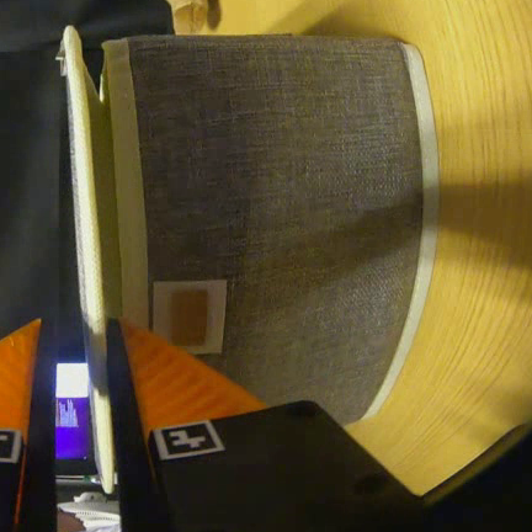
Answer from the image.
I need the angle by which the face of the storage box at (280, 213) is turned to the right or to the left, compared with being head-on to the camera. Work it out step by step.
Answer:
Normal (right, down, forward): (0.40, 0.25, -0.88)
Result: right by 26 deg
